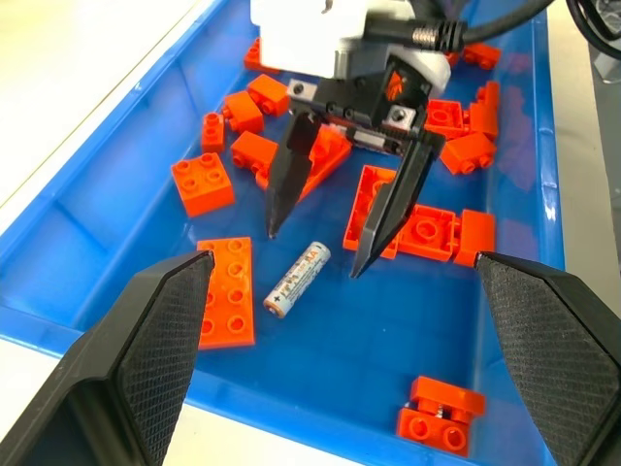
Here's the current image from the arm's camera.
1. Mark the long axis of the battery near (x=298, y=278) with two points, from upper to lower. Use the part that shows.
(x=325, y=245) and (x=271, y=312)
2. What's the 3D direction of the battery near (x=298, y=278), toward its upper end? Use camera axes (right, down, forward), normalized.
[0.57, -0.67, 0.47]
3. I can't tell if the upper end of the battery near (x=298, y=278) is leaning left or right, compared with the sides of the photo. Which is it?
right
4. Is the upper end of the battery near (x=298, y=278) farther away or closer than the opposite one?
farther away
